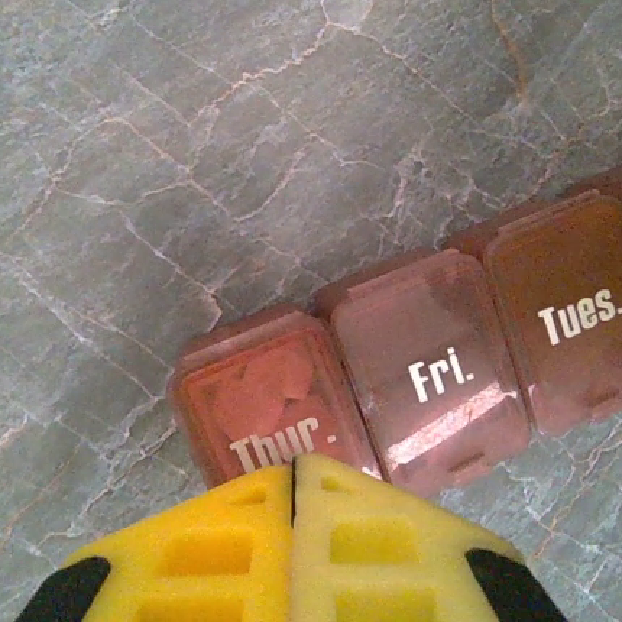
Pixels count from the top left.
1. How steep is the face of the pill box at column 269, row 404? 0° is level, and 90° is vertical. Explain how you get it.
Normal (right, down, forward): x=0.13, y=0.16, z=-0.98
Up: x=0.21, y=0.17, z=-0.96
Result: 4 degrees
